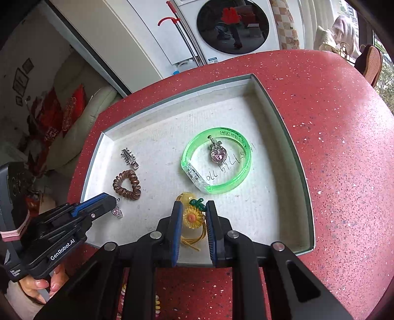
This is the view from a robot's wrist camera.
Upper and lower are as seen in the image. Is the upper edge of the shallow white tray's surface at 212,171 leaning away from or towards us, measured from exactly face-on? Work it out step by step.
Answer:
Normal (right, down, forward): x=-0.37, y=-0.47, z=-0.80
Result: Away
